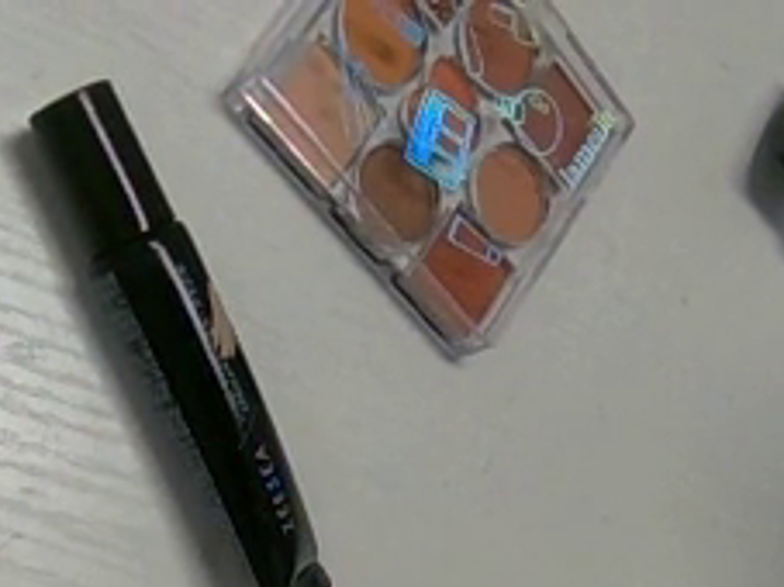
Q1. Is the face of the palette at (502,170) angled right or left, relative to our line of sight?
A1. Right.

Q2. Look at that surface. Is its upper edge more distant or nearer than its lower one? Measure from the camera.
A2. More distant.

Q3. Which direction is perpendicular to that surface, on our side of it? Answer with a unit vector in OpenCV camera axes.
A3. [0.56, -0.21, -0.80]

